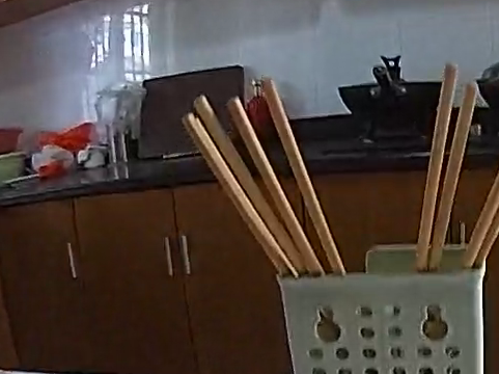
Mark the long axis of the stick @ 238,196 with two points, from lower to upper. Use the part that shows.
291,278 and 187,113
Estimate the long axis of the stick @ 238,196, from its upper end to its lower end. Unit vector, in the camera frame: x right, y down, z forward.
x=0.53, y=0.81, z=0.24
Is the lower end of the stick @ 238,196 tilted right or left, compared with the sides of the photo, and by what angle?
32° right
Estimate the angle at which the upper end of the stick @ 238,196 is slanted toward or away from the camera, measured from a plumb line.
9° toward
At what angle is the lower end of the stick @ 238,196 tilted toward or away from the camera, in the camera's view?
14° away
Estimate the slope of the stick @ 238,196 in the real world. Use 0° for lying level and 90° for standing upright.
62°
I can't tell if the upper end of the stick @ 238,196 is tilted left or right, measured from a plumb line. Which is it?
left
